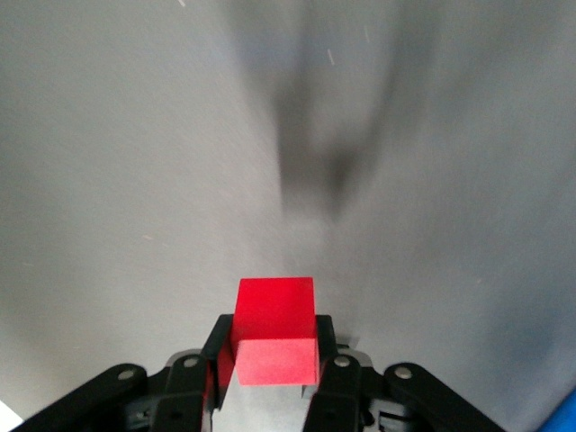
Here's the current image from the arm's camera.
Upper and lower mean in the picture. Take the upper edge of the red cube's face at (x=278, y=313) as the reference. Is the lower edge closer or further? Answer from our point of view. Closer.
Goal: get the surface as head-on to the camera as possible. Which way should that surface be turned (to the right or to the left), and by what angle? Turn it 5 degrees right.
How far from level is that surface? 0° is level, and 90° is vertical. 87 degrees.
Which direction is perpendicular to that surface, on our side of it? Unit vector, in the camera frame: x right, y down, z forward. (-0.05, -0.82, -0.57)
